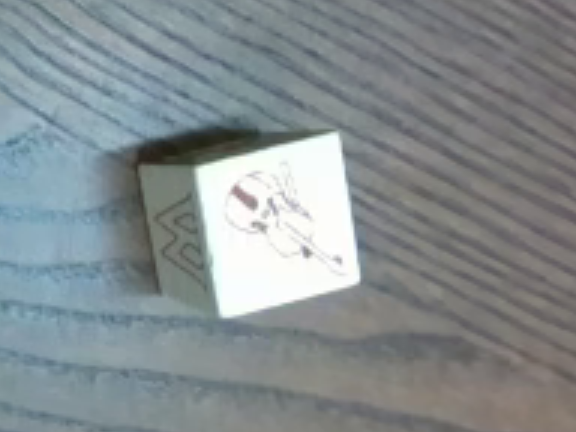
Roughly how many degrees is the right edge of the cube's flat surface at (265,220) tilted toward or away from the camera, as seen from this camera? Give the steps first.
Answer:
Normal (right, down, forward): [0.48, 0.06, -0.87]
Result: Away by 28 degrees.
